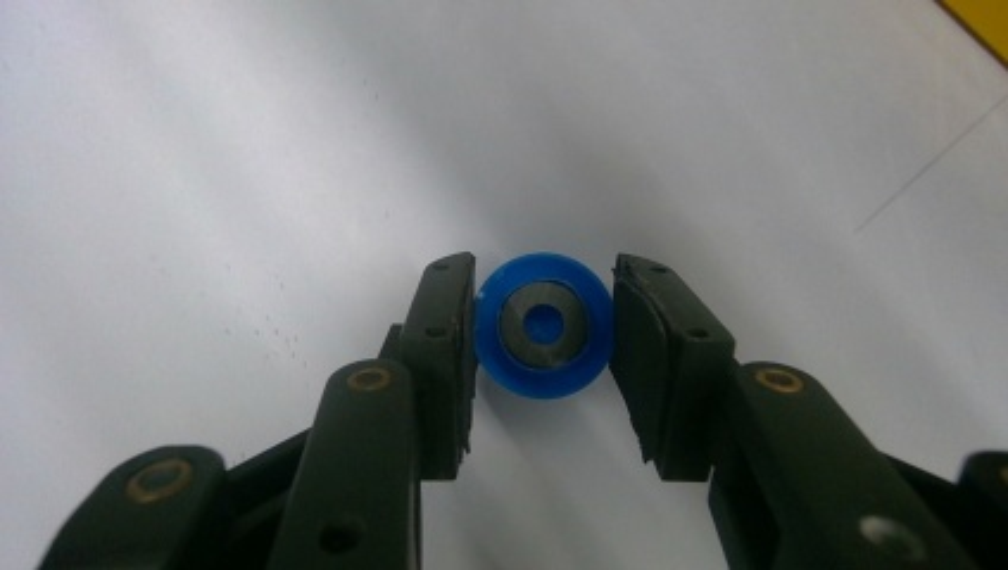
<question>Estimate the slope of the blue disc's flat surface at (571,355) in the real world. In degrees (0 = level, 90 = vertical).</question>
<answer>8°</answer>
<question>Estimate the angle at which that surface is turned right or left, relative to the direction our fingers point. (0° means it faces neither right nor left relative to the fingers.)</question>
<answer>3° right</answer>
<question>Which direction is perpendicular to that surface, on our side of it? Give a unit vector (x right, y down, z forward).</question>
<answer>(0.05, 0.00, -1.00)</answer>
